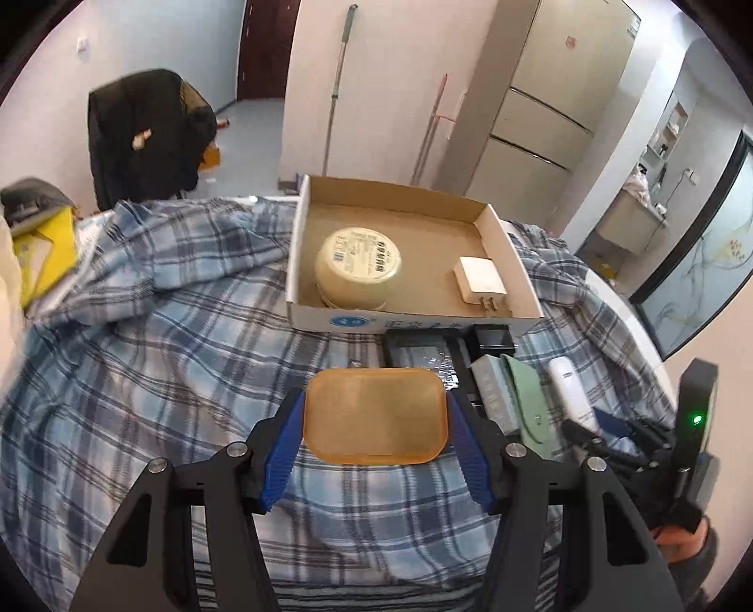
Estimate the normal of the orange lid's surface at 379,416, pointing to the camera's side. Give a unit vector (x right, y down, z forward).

[0.07, -0.58, -0.81]

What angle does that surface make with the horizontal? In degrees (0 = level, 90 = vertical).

9°.

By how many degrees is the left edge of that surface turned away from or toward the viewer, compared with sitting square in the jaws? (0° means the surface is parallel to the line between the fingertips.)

3° toward the viewer.

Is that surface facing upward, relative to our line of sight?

Yes.

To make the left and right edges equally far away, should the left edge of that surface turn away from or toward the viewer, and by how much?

Turn it 5° away from the viewer.

